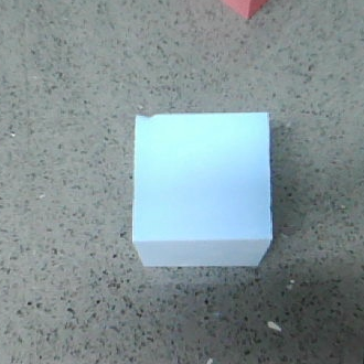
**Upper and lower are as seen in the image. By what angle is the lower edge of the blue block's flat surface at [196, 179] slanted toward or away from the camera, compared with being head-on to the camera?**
toward the camera by 22 degrees

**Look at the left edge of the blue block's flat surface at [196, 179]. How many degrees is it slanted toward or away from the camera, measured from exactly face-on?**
toward the camera by 1 degree

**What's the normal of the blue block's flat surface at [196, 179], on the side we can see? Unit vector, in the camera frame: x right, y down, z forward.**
[-0.01, -0.36, -0.93]

